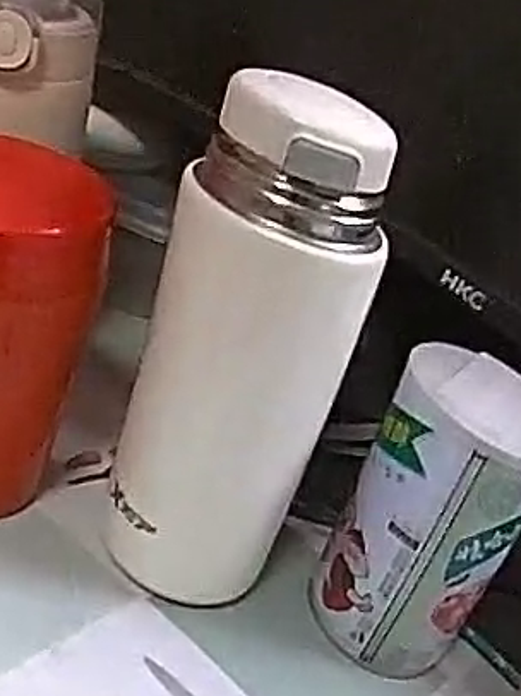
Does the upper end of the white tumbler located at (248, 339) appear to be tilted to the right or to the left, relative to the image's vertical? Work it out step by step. Ends: upper (314, 81); lower (162, 598)
Result: Right.
